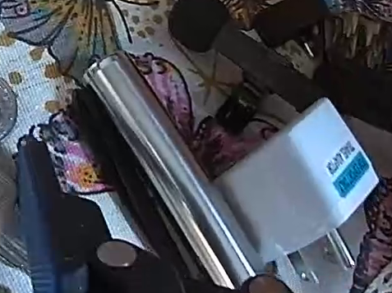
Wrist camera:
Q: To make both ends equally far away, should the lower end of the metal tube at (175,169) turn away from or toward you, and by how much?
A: turn it 5° away from me
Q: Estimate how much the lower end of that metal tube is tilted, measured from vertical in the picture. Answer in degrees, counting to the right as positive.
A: 31
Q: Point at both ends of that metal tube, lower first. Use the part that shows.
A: (241,283) and (102,57)
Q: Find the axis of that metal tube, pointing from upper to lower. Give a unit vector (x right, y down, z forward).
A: (0.55, 0.83, -0.10)
